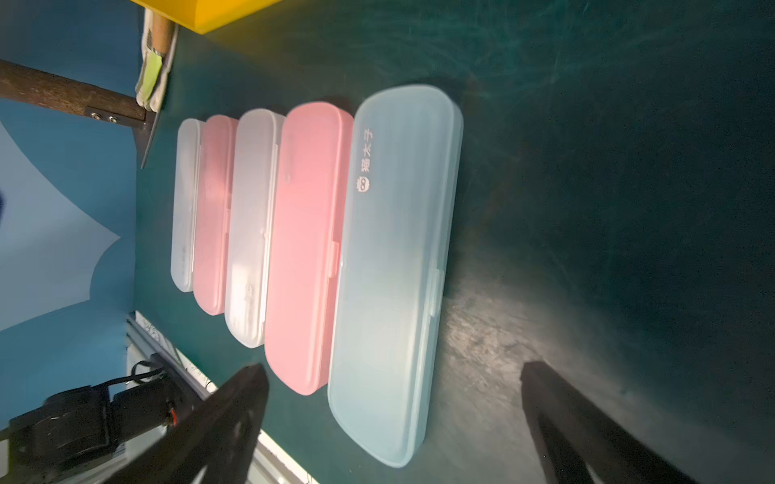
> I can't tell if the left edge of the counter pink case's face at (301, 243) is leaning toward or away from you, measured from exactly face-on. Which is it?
Away from me
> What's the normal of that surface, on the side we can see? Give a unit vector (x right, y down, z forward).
[-0.57, 0.05, -0.82]
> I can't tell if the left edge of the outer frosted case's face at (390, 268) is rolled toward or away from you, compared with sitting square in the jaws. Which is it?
Away from me
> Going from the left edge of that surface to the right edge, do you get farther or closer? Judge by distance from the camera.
Closer
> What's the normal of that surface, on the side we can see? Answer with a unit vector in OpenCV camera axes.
[-0.57, 0.05, -0.82]
